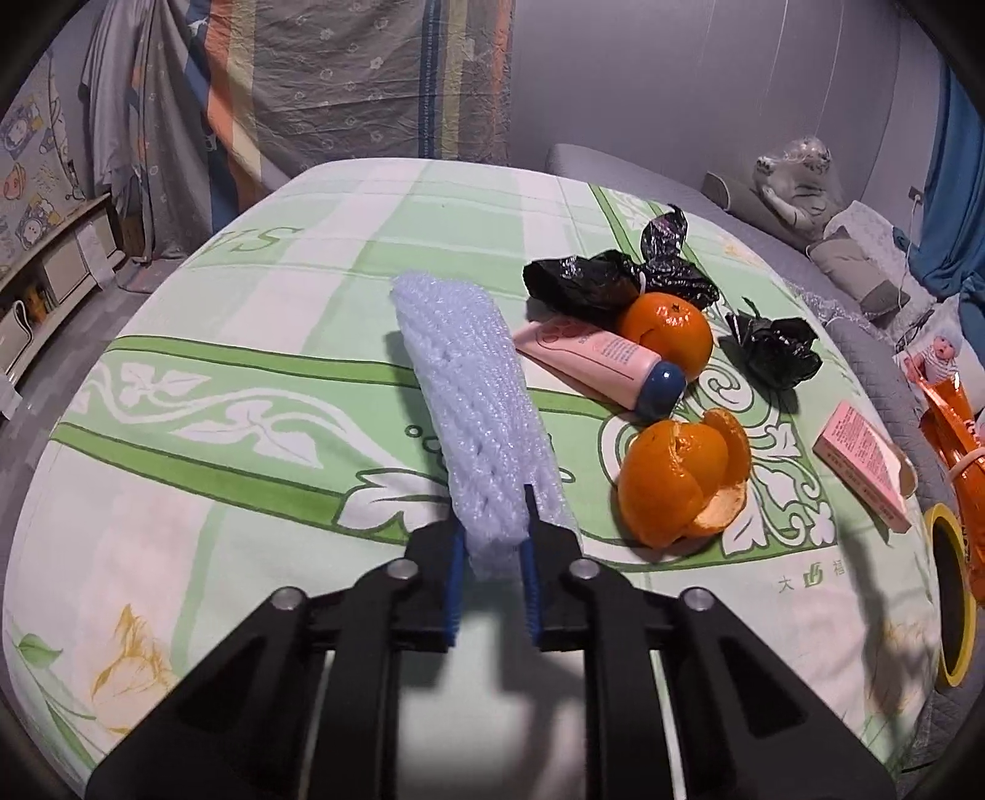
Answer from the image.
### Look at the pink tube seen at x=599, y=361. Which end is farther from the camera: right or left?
the left end

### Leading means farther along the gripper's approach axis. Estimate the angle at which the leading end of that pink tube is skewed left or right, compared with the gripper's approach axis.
51 degrees left

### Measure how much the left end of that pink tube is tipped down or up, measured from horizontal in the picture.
26 degrees up

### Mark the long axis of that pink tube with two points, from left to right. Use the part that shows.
x=518, y=323 and x=678, y=402

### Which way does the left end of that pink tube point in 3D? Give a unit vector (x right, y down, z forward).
[-0.74, -0.45, 0.50]

